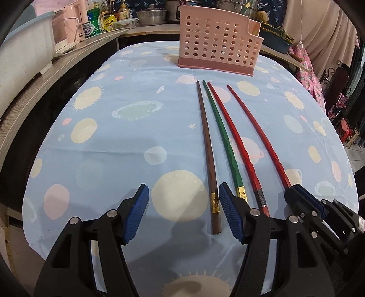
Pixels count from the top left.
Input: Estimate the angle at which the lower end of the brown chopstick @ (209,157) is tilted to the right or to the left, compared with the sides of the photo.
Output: to the right by 7 degrees
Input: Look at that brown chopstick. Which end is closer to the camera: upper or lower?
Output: the lower end
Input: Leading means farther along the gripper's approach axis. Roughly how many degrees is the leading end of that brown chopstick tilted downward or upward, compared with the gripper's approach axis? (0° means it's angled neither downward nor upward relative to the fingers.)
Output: upward by 41 degrees
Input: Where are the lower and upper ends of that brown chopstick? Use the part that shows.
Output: (216,234) and (197,81)
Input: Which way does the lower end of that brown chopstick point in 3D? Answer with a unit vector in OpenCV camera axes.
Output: [0.01, 0.84, -0.55]
